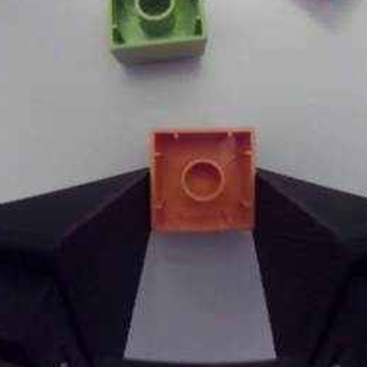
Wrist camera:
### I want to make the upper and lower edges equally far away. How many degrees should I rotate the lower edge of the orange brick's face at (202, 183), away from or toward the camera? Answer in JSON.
{"turn": "toward", "degrees": 5}

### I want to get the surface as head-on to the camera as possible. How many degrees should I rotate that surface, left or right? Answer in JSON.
{"turn": "left", "degrees": 4}

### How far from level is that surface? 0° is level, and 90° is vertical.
2 degrees

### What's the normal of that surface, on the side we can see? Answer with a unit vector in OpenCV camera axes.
(0.00, 0.08, -1.00)

